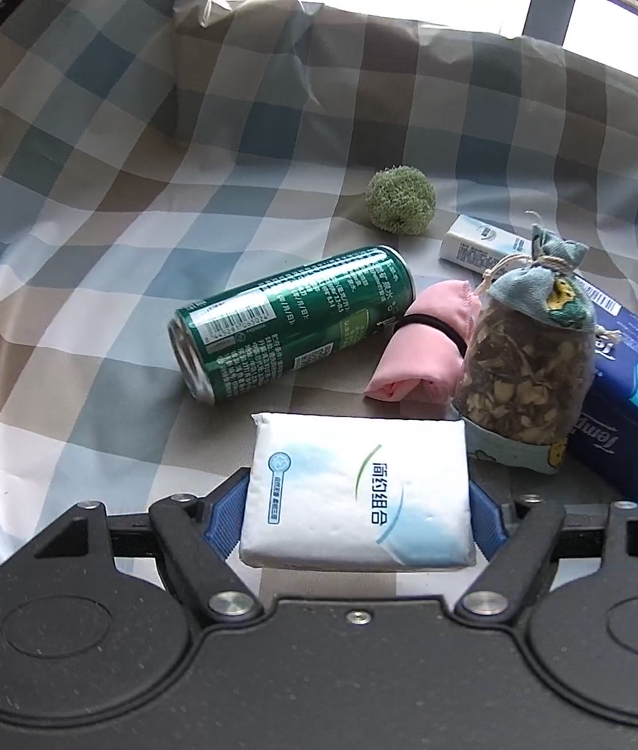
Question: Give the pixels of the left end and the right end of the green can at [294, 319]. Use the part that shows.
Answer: [180, 373] and [409, 269]

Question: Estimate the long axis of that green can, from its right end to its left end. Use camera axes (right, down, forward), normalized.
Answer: [-0.82, 0.43, -0.37]

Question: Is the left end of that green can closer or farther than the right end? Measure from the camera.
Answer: closer

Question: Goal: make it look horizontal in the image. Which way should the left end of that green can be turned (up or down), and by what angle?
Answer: turn it 24° up

